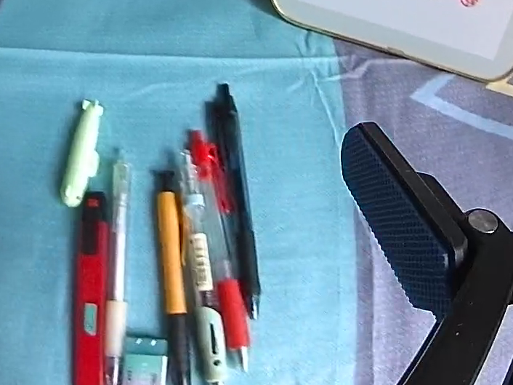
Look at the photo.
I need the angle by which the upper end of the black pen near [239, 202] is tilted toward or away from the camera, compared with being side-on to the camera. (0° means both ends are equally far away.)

Away by 20 degrees.

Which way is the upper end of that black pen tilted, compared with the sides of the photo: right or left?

Left.

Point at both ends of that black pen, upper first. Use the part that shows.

[220, 84] and [256, 319]

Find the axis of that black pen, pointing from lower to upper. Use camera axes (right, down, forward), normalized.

x=-0.18, y=-0.93, z=0.33

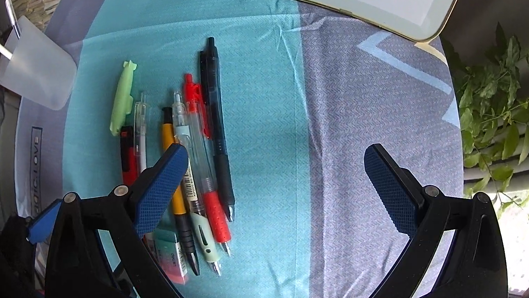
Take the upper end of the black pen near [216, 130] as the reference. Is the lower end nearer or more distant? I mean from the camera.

Nearer.

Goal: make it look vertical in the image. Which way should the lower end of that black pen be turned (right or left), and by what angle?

Turn it left by 7 degrees.

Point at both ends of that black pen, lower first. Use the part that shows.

[232, 221] and [208, 37]

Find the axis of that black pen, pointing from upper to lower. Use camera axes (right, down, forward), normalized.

x=0.18, y=0.98, z=-0.09

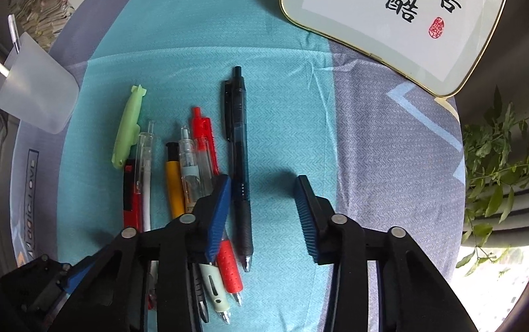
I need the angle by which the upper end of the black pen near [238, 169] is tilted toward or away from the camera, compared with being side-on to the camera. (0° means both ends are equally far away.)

Away by 10 degrees.

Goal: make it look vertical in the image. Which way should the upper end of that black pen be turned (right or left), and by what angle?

Turn it right by 4 degrees.

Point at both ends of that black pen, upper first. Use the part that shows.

[233, 66] and [248, 271]

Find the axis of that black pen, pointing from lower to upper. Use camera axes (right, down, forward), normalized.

x=-0.10, y=-0.98, z=0.14

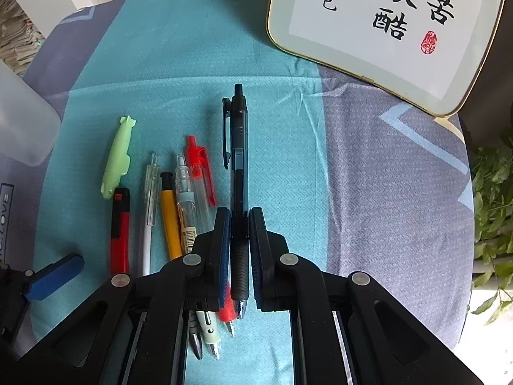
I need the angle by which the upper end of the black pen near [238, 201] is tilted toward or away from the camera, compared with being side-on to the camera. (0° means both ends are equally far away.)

Away by 17 degrees.

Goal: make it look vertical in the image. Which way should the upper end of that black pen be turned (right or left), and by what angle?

Turn it right by 2 degrees.

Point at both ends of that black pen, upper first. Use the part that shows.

[234, 83] and [241, 318]

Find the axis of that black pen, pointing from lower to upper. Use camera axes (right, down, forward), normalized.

x=-0.06, y=-0.96, z=0.27

